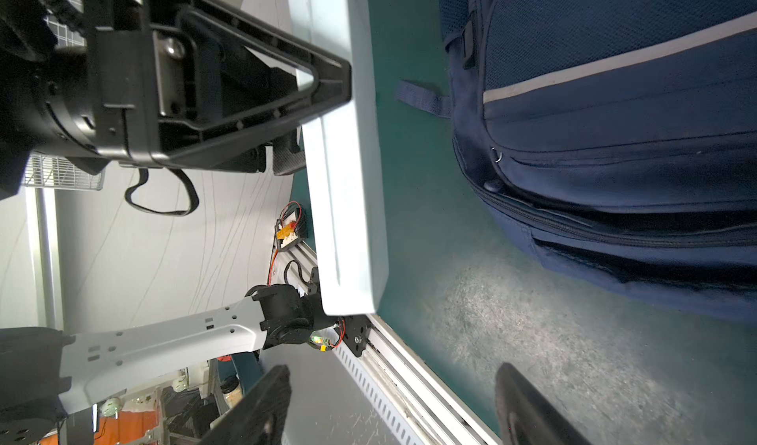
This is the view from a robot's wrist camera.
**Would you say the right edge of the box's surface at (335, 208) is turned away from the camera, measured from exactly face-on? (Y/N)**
N

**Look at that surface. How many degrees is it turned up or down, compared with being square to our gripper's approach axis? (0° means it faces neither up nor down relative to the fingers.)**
15° up

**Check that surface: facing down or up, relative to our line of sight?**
Down

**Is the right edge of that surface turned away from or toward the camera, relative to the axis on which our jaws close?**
Toward the camera

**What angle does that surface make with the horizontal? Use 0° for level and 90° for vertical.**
32°

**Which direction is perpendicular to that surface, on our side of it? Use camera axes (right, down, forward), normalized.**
x=-0.29, y=0.18, z=-0.94

